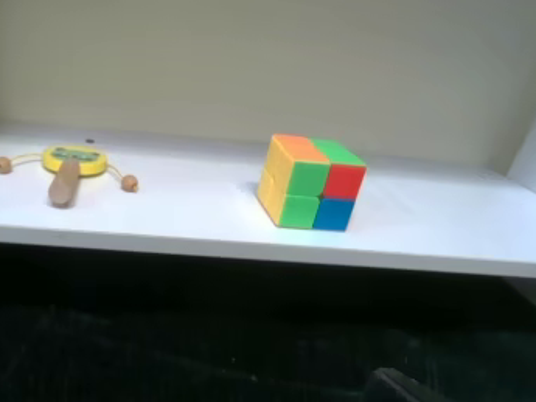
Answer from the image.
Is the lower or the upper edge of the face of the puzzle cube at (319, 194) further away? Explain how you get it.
Normal (right, down, forward): (0.25, 0.47, -0.85)
Result: lower
